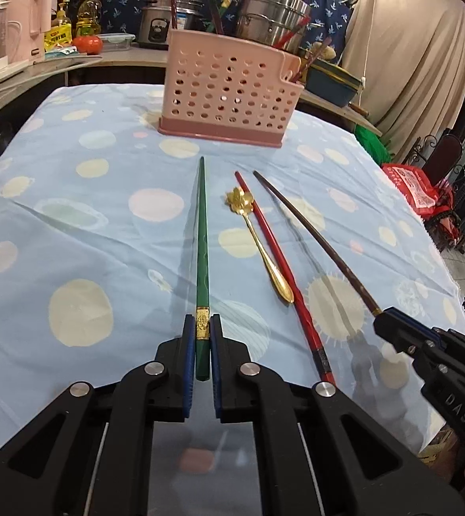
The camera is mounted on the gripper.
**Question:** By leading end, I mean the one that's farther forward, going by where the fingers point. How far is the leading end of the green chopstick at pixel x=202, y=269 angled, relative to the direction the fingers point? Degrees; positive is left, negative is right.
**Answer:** 0

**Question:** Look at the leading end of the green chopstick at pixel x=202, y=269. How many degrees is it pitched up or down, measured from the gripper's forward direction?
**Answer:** 28 deg up.

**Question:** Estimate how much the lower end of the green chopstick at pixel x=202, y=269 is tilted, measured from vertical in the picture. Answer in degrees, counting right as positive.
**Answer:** 1

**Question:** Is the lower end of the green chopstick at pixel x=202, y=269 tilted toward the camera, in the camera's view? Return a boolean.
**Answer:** True

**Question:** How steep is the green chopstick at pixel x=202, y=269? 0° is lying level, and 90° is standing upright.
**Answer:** 11 deg.

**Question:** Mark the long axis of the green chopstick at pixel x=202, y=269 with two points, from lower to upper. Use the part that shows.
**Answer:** x=203, y=380 and x=201, y=156

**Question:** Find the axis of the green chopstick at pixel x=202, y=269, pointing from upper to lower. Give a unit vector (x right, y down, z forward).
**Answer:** (0.09, 0.69, -0.72)

